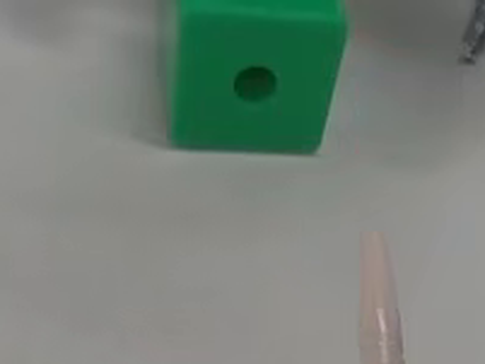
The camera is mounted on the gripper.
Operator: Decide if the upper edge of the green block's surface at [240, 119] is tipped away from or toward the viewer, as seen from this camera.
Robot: Toward
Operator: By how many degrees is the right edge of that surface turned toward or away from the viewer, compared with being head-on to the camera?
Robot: 5° away
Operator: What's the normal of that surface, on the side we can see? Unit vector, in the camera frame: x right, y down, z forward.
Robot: [0.07, 0.70, -0.71]
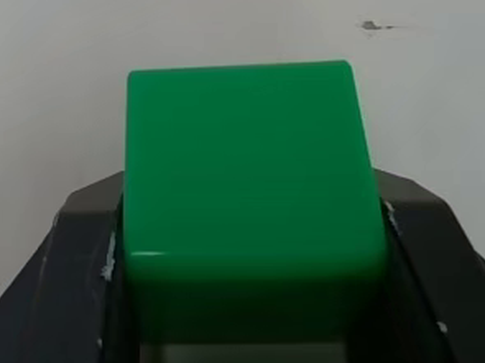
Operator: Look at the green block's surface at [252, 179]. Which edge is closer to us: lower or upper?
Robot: Lower
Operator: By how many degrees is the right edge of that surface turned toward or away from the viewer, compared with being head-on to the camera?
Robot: 3° away
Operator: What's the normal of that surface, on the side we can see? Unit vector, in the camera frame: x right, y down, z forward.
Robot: [0.04, -0.51, -0.86]
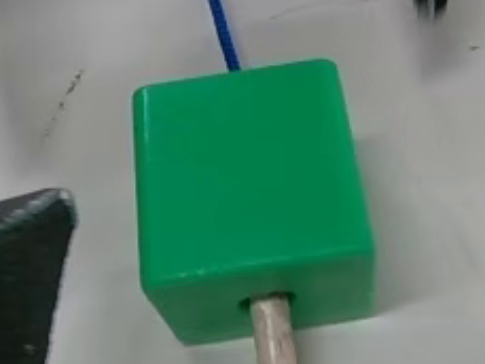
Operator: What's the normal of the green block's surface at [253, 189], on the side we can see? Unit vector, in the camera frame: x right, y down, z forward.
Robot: [-0.12, -0.43, -0.89]
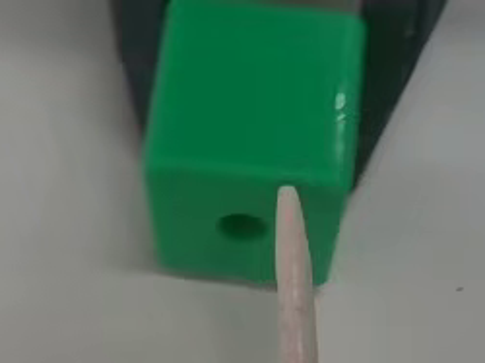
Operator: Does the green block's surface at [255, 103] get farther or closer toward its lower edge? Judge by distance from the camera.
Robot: Closer
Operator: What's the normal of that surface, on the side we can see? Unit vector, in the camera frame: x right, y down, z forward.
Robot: [0.02, -0.54, -0.84]
